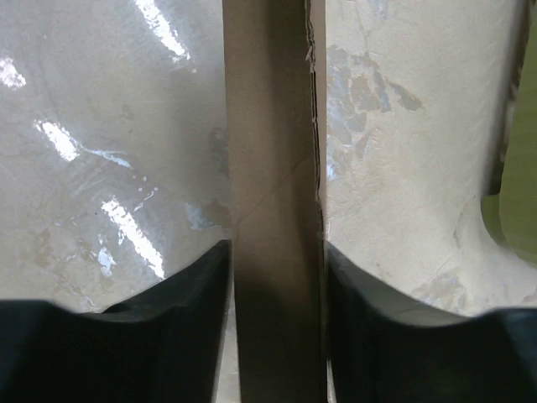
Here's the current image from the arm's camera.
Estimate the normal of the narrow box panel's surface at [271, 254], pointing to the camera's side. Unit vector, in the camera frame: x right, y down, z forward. x=-0.19, y=0.04, z=-0.98
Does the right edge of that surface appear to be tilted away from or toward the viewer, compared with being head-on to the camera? toward
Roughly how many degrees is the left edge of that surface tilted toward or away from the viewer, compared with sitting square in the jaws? 10° away
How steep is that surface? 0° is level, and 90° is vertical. 24°
